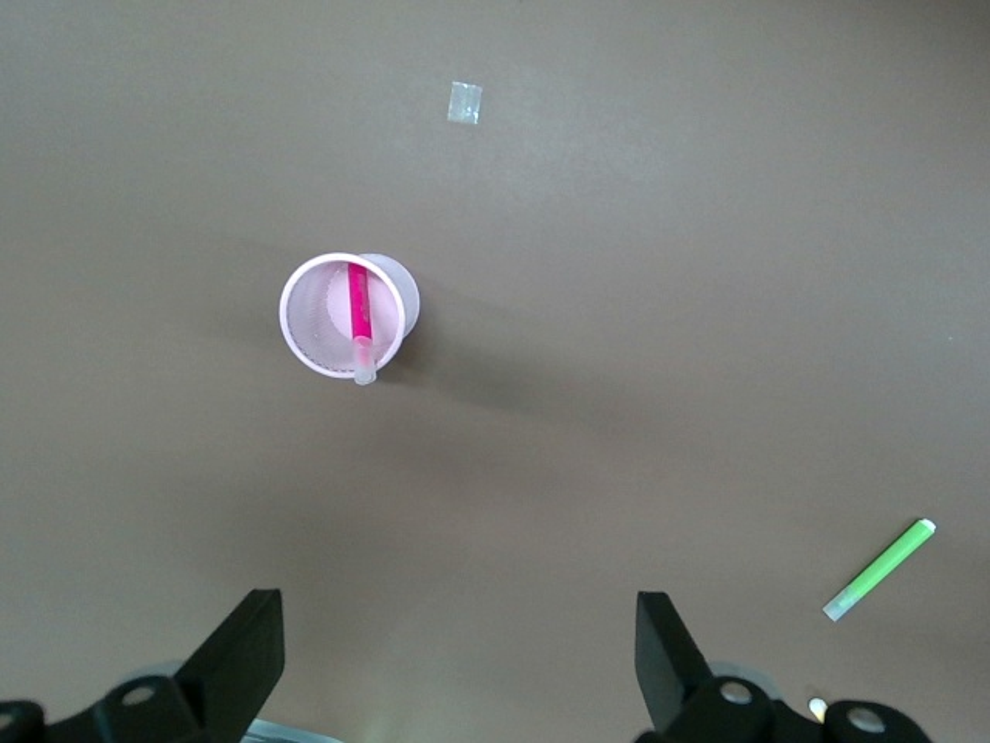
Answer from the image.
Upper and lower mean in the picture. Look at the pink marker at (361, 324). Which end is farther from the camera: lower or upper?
The upper end
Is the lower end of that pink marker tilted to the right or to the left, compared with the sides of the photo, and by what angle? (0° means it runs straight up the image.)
4° to the right
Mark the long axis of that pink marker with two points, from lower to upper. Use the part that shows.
(365, 384) and (357, 263)
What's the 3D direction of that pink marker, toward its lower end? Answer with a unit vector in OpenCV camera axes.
x=0.19, y=0.76, z=-0.62
